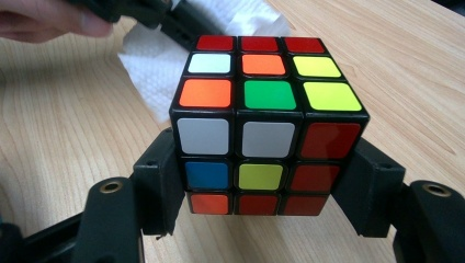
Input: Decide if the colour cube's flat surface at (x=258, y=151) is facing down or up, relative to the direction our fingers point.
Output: Down
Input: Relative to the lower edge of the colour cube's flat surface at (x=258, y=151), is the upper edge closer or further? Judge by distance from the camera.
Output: Closer
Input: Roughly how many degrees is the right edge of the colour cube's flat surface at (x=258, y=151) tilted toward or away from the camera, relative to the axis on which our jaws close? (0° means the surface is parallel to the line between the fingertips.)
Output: 1 degree away
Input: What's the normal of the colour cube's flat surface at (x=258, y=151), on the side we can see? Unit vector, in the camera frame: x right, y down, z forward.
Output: (0.01, 0.63, -0.77)
